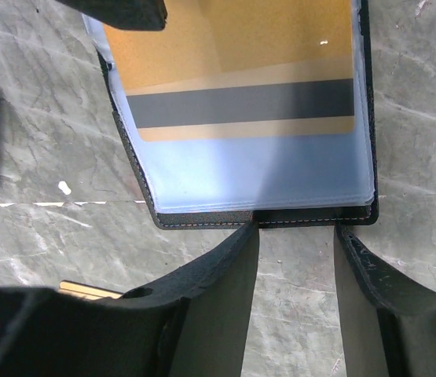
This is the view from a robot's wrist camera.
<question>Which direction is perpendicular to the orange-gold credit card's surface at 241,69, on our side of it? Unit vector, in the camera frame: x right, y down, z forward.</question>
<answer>[-0.36, 0.45, -0.82]</answer>
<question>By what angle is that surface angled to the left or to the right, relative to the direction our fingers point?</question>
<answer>to the left by 8 degrees</answer>
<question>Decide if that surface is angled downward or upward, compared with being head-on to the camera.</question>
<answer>downward</answer>
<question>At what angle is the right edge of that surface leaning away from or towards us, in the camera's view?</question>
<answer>towards us by 18 degrees</answer>
